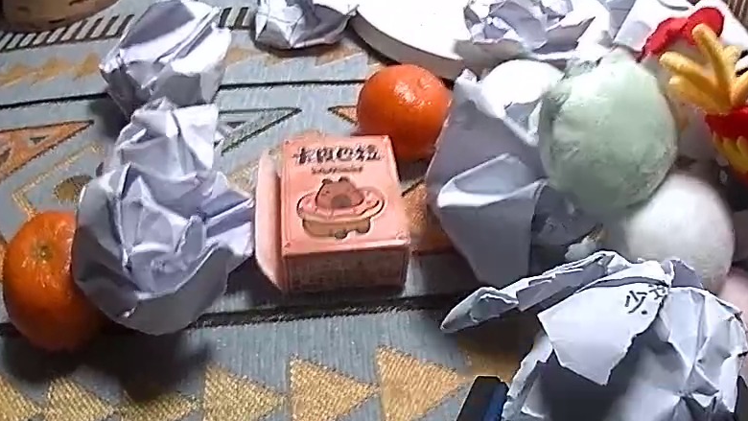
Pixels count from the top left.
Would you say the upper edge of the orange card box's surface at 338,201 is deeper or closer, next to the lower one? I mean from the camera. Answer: Deeper.
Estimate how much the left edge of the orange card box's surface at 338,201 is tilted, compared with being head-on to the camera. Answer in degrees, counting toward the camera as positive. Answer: 0
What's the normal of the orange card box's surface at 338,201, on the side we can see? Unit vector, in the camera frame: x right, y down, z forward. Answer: x=0.05, y=-0.73, z=-0.69
